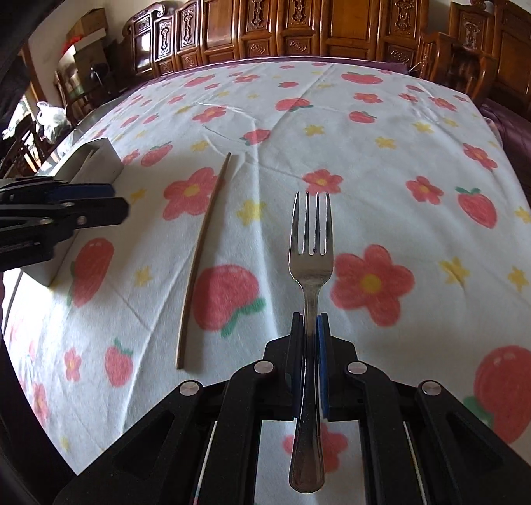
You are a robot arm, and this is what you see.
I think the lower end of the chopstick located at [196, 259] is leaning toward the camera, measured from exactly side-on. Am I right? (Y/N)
Y

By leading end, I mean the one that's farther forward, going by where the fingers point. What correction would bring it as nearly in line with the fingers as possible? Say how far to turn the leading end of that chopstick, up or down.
Turn it down by 47 deg.

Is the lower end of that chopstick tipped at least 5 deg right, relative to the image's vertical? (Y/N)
N

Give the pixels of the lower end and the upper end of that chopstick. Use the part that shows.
[178, 369] and [229, 152]

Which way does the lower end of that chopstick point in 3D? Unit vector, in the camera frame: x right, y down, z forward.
x=-0.09, y=0.86, z=-0.50

